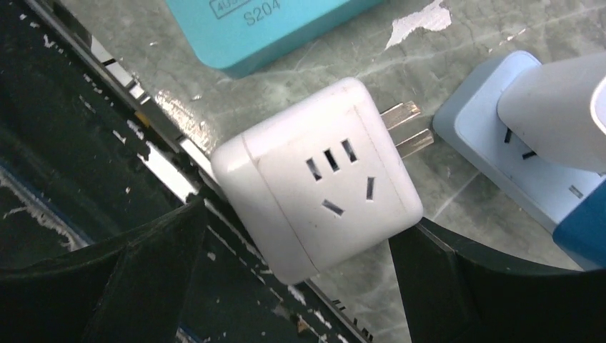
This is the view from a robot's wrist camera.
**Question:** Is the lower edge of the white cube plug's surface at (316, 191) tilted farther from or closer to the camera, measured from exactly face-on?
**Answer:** Farther.

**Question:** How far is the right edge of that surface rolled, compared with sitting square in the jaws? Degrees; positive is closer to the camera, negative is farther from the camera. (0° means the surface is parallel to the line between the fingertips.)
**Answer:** 0

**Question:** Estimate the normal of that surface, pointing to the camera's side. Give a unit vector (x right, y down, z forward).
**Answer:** [-0.02, 0.17, -0.99]

